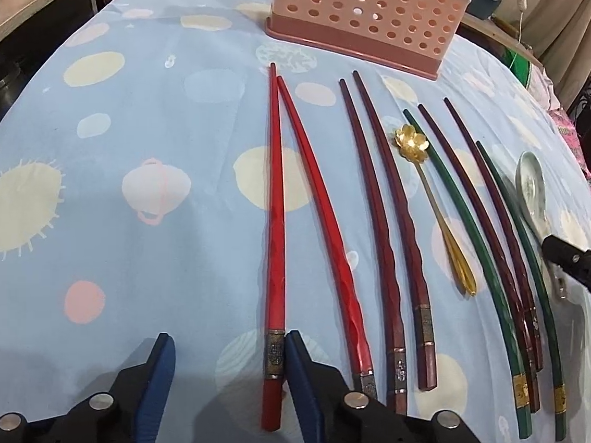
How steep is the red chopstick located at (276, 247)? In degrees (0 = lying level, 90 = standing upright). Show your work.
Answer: Ends: upper (272, 63); lower (269, 431)
Axis, lower to upper (right, down, forward): (-0.03, -0.83, 0.56)
Up: (0.22, -0.54, -0.81)
Result: 1 degree
